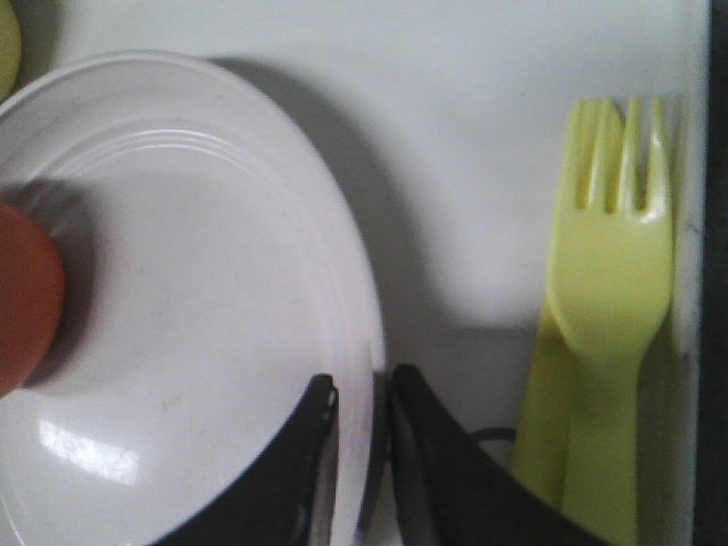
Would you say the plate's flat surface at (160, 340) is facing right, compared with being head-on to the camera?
Nope
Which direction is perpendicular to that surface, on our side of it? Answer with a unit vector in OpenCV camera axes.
[-0.38, -0.12, -0.92]
